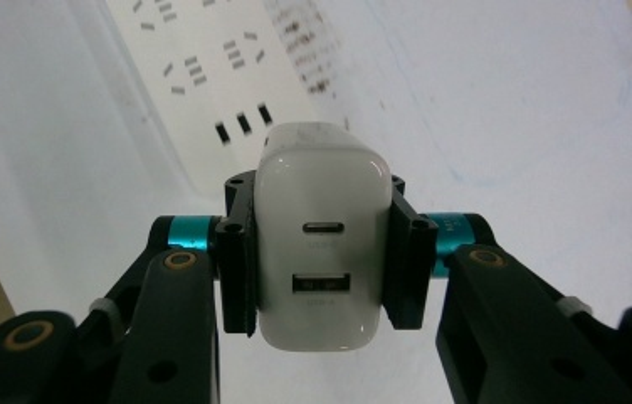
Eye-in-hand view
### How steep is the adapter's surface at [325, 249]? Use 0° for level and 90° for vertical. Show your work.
Normal (right, down, forward): (0.10, 0.26, -0.96)
Up: (0.24, -0.06, -0.97)
Result: 20 degrees

